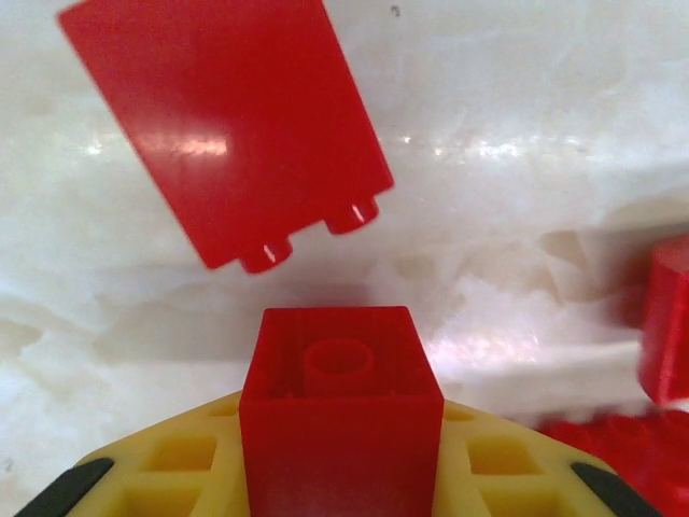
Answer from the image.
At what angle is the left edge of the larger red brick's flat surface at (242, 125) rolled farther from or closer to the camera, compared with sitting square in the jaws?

5 deg closer

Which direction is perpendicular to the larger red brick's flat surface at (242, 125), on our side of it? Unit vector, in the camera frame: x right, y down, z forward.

(0.09, 0.33, -0.94)

